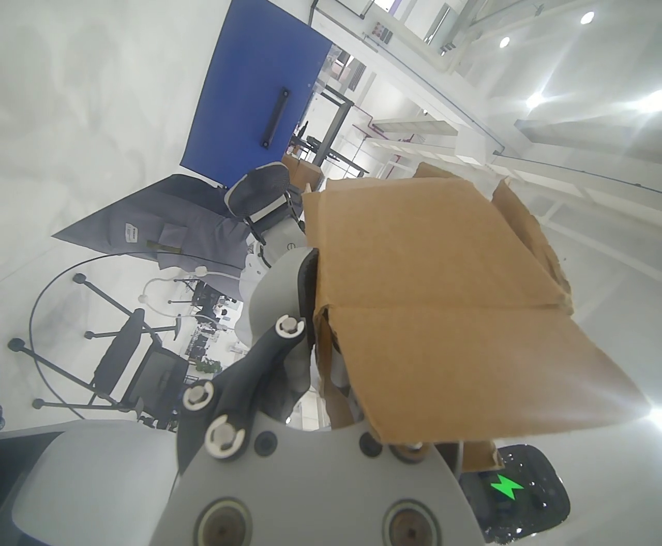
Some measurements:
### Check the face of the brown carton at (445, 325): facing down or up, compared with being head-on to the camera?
Up.

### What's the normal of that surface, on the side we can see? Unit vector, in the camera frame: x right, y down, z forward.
(0.04, -0.65, -0.76)

